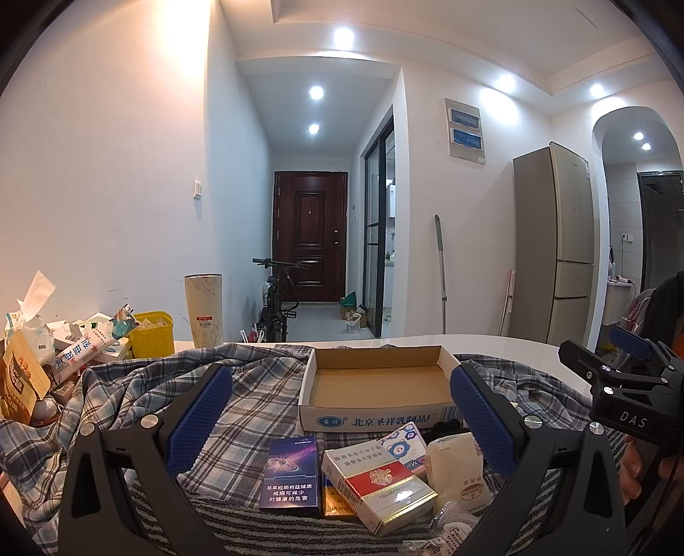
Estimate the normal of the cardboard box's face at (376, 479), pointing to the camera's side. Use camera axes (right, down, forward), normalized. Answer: x=0.12, y=-0.99, z=-0.09
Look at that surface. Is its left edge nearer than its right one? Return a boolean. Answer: True
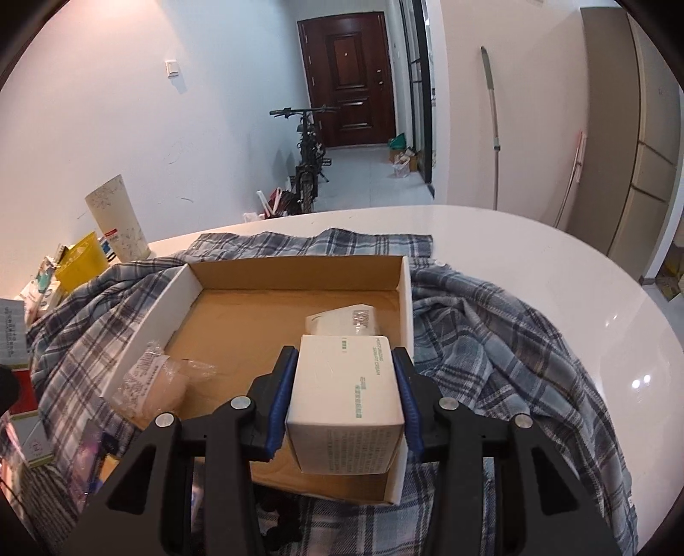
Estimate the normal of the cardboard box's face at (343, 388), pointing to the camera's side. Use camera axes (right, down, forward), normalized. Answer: x=0.03, y=-0.87, z=-0.49
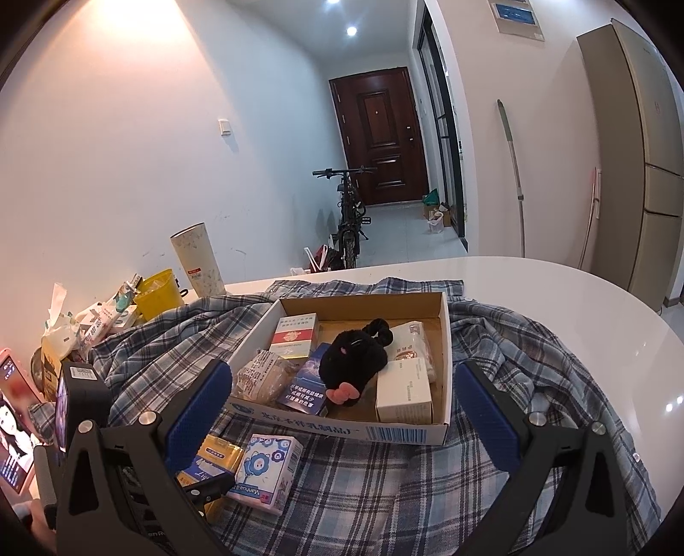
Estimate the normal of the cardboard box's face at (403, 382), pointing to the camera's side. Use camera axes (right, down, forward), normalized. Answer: x=-0.24, y=-0.88, z=-0.41
